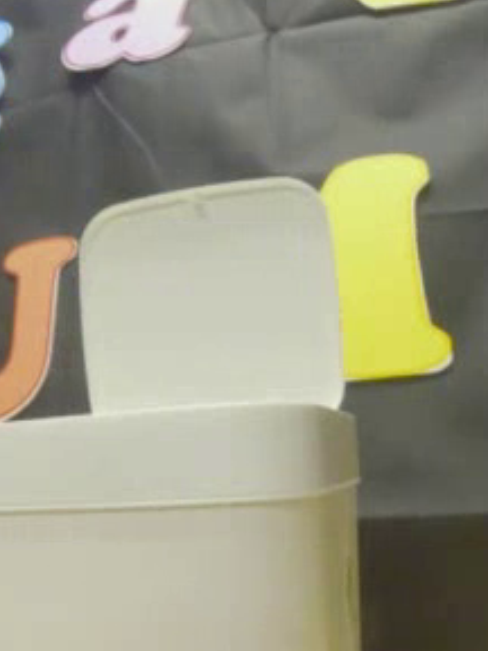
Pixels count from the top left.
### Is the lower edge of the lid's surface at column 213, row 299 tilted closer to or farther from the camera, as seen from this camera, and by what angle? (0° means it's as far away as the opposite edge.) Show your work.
Normal (right, down, forward): x=-0.30, y=-0.17, z=-0.94
Result: 13° closer to the camera

